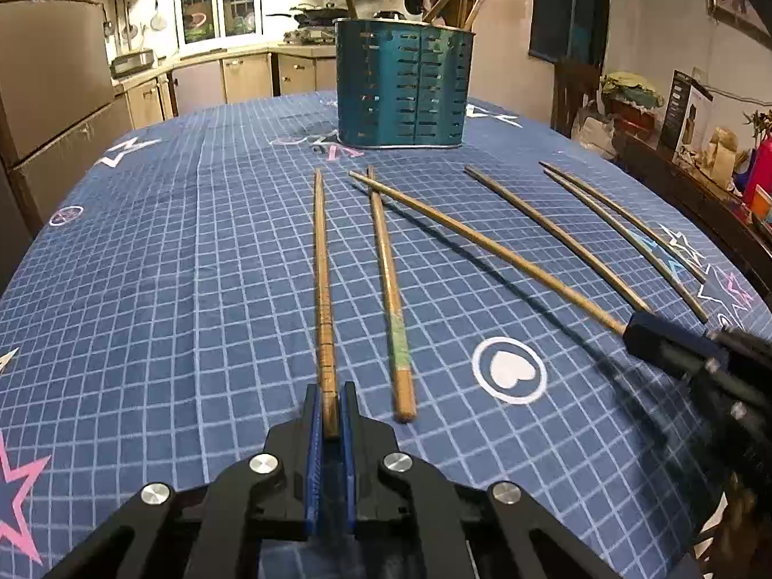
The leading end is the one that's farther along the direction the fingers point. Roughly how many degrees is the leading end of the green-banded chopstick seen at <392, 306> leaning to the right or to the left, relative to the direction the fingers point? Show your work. Ends: upper <374, 190>; lower <406, 422>
Axis, lower to upper (right, down, forward): [-0.09, -0.67, 0.74]
Fingers: [-0.16, -0.20, 0.97]
Result: 2° to the right.
